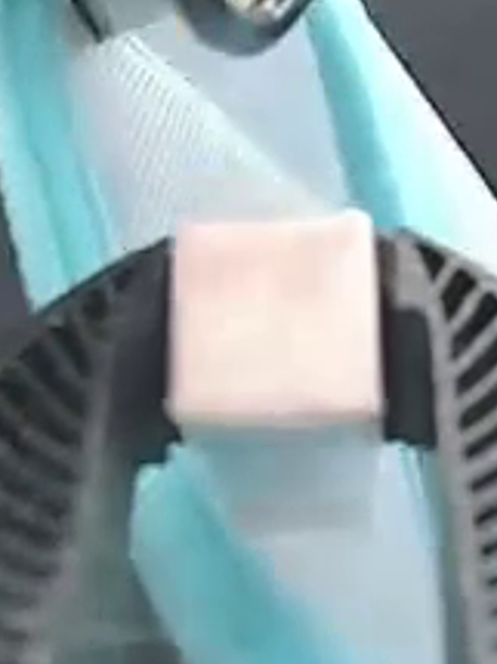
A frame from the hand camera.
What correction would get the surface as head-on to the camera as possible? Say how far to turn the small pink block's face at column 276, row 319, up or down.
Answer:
Turn it down by 12 deg
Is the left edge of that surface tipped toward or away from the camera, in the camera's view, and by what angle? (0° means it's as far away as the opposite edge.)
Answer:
Away from the camera by 3 deg
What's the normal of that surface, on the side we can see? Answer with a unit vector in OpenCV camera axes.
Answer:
[-0.07, -0.19, -0.98]
